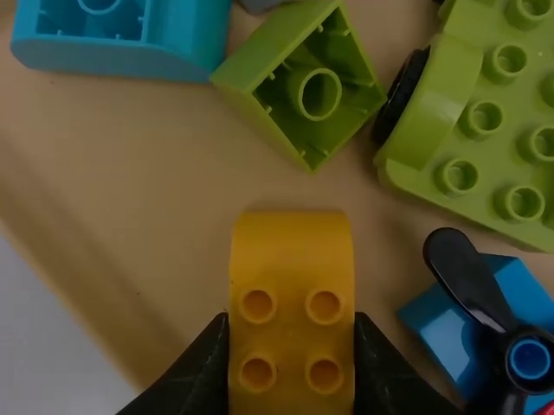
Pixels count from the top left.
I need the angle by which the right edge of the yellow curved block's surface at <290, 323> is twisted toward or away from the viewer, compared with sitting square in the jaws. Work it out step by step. Normal (right, down, forward): x=-0.07, y=-0.12, z=-0.99
Line between the fingertips: x=1.00, y=-0.01, z=-0.03
Result: Toward by 3°
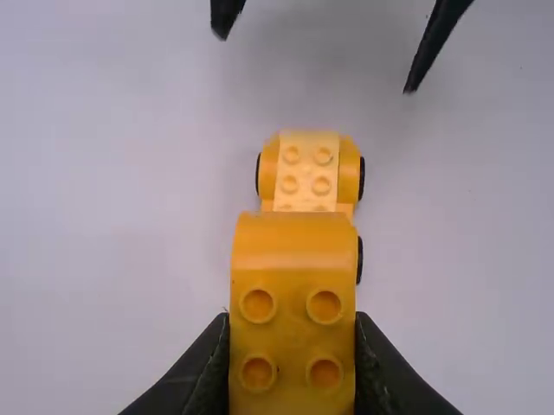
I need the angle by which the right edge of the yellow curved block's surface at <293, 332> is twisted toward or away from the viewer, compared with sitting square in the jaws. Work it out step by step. Normal (right, down, forward): x=-0.04, y=-0.23, z=-0.97
Line between the fingertips: x=1.00, y=-0.01, z=-0.03
Result: Toward by 1°
